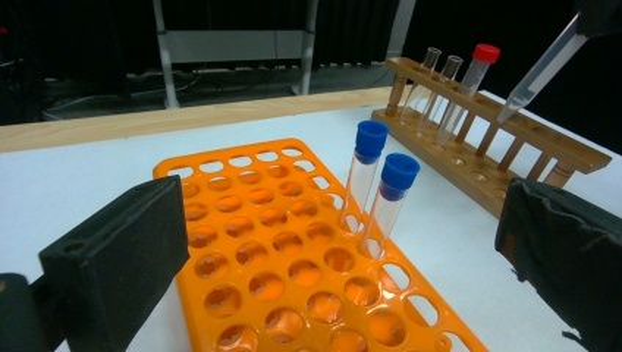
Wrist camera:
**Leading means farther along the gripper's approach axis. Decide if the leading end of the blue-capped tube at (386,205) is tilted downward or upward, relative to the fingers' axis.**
down

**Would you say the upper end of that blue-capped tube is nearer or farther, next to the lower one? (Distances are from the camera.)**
nearer

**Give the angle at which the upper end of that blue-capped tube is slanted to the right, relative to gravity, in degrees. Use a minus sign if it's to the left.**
1

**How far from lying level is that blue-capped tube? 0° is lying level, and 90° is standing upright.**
84°

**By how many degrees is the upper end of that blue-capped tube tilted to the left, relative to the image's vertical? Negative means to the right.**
-20

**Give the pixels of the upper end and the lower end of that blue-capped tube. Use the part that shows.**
(405,155) and (367,256)

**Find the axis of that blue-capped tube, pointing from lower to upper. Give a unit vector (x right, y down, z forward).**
(0.08, -0.73, -0.68)

